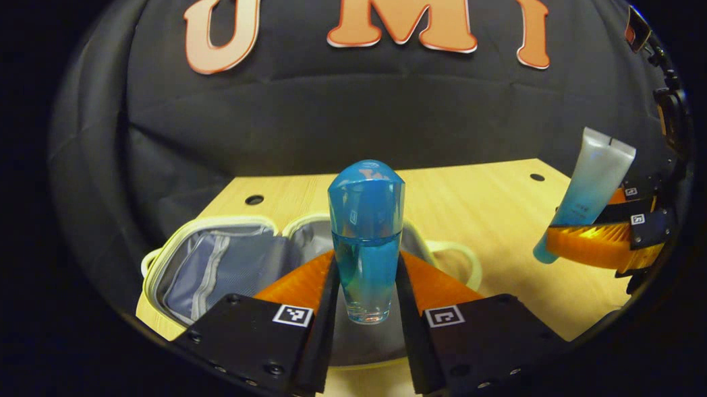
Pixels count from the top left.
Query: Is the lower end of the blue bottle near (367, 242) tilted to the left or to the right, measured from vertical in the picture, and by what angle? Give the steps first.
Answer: Ends: lower (366, 323); upper (367, 160)
Result: left by 1°
